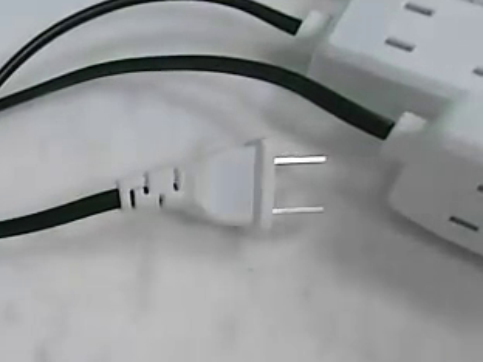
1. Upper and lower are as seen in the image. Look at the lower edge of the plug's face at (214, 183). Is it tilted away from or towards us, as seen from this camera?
Towards.
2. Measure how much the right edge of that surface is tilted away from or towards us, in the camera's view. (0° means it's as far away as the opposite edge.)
15 deg away.
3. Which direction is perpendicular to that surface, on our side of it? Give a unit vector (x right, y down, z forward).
x=0.28, y=-0.17, z=-0.94
